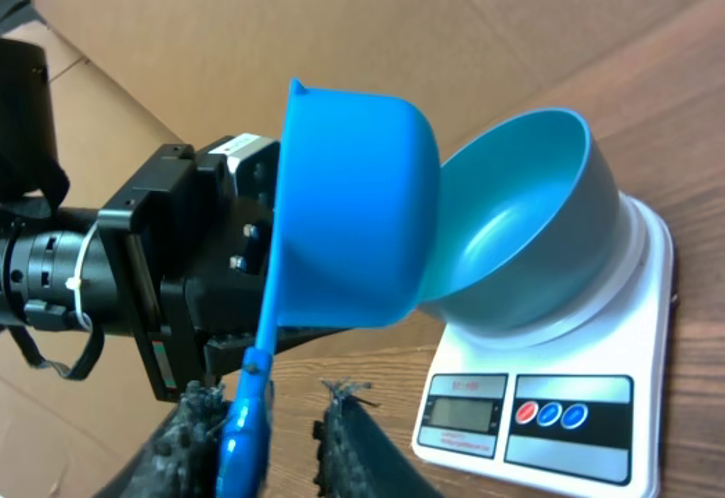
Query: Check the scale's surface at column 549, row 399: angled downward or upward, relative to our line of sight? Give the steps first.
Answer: Normal (right, down, forward): (-0.74, -0.53, -0.42)
Result: upward
